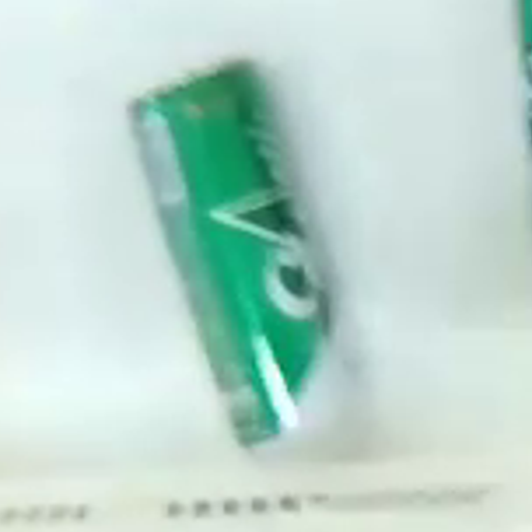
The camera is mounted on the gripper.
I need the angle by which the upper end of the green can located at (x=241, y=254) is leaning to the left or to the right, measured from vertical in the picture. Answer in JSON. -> {"direction": "left", "degrees": 16}
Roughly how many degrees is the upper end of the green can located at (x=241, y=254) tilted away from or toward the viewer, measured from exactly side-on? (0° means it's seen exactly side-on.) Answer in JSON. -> {"direction": "away", "degrees": 1}
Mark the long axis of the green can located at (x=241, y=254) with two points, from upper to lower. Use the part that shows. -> (x=193, y=73) and (x=296, y=431)
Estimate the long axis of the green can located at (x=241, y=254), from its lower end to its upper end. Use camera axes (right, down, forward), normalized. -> (-0.30, -0.95, 0.01)
